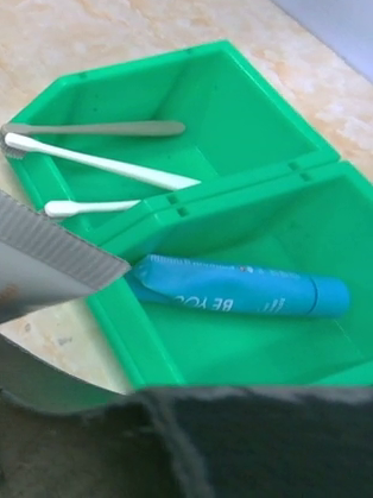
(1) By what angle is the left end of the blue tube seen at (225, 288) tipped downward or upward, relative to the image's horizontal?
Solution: 7 degrees upward.
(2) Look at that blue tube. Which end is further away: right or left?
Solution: The right end.
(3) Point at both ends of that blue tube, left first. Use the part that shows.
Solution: (126, 276) and (348, 302)
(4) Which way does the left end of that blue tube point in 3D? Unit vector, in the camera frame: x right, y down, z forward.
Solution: (-0.87, -0.10, -0.49)
